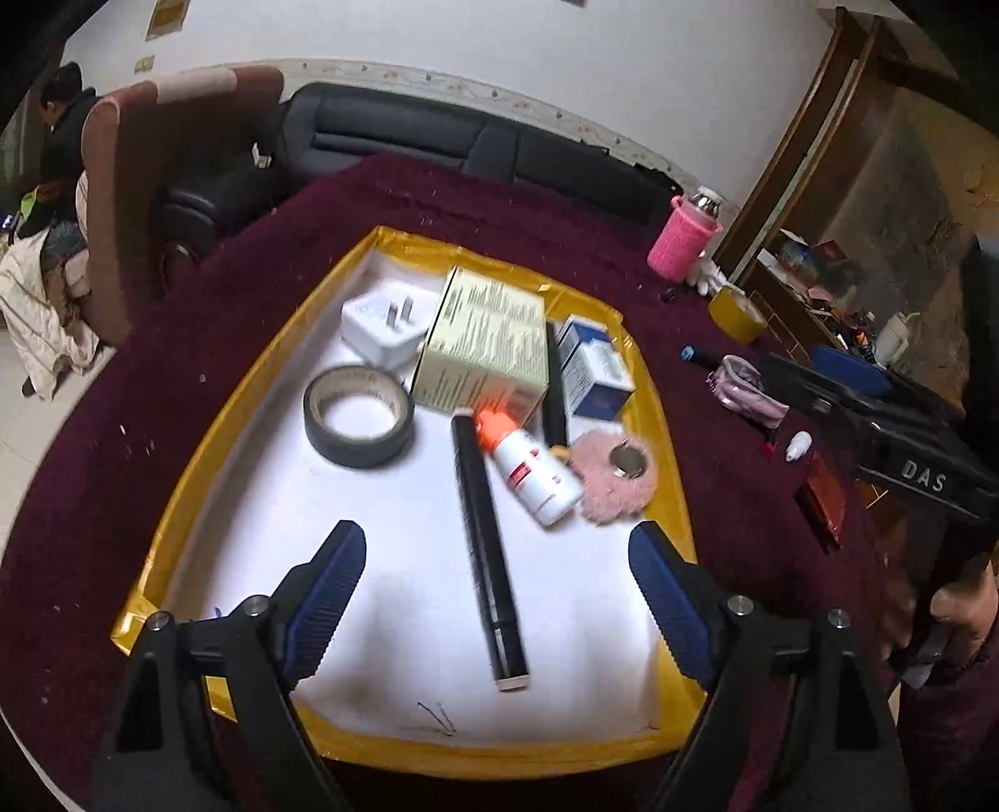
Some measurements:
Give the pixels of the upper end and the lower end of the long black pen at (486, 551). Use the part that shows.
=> (462, 410) and (513, 689)
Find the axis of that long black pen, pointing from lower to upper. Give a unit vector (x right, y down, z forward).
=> x=-0.18, y=-0.75, z=0.63
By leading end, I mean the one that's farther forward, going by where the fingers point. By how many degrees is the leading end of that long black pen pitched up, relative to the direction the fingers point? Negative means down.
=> 37
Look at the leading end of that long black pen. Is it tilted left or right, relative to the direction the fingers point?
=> left
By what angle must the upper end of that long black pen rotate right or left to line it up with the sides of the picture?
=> turn it 10 degrees right
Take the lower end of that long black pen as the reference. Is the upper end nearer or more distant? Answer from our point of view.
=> more distant
